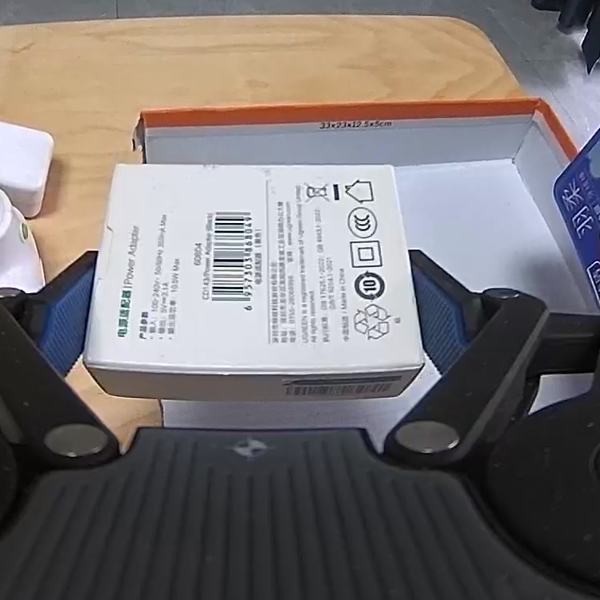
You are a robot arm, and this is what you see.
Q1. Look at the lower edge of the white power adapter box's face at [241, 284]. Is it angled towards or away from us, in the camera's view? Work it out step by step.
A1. Normal (right, down, forward): (0.08, -0.41, -0.91)
Result: Towards.

